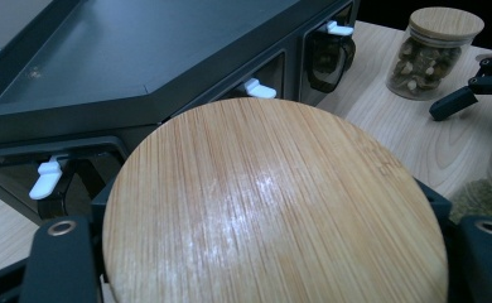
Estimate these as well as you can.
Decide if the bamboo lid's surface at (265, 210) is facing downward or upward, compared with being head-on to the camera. Up
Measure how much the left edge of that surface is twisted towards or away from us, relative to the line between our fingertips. 2 degrees away
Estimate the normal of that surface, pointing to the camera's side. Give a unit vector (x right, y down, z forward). x=0.02, y=-0.67, z=-0.75
